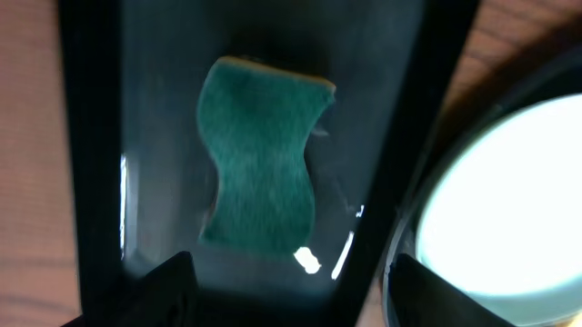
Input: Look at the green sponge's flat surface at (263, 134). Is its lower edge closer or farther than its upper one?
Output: Farther
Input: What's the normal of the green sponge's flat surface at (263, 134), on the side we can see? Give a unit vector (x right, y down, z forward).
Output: [0.02, 0.37, -0.93]
